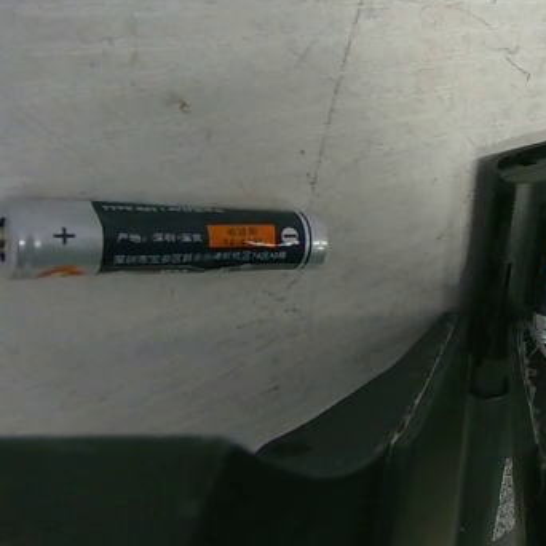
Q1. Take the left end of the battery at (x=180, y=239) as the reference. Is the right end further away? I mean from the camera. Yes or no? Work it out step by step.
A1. Ends: right (x=326, y=243); left (x=0, y=236)
Axis, left to right (right, down, forward): x=0.91, y=-0.01, z=0.42
Result: yes

